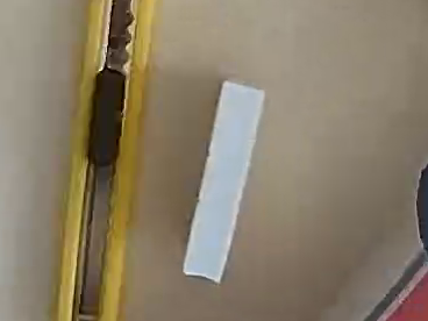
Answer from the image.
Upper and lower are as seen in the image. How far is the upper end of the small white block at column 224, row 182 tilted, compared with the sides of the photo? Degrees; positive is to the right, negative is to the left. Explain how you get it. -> Ends: upper column 244, row 84; lower column 202, row 280
Result: 12
